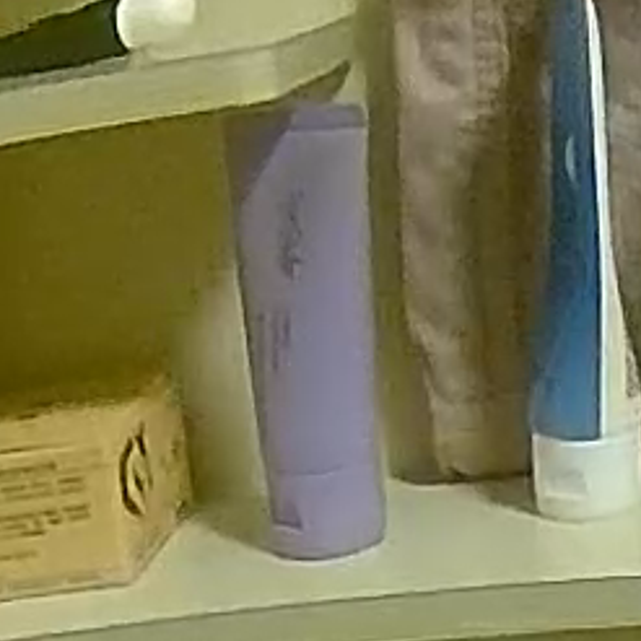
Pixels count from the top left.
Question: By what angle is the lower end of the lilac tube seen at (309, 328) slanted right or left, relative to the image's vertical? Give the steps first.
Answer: Ends: lower (331, 559); upper (295, 98)
Result: Right by 4 degrees.

